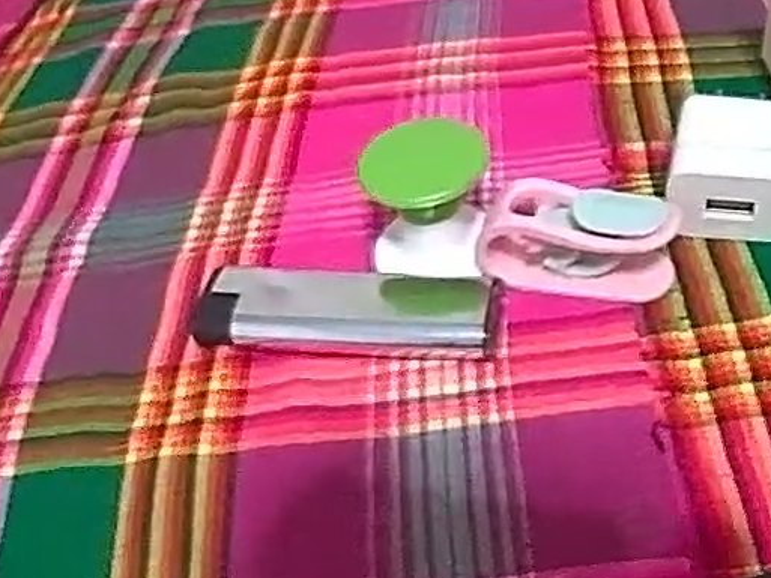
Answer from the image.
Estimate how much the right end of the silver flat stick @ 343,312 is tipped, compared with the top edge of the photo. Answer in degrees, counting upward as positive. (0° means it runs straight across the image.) -3
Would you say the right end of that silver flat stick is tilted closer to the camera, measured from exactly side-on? Yes
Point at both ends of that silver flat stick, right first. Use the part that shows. 496,318 and 193,304
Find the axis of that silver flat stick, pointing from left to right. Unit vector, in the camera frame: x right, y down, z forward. x=0.96, y=0.03, z=-0.27
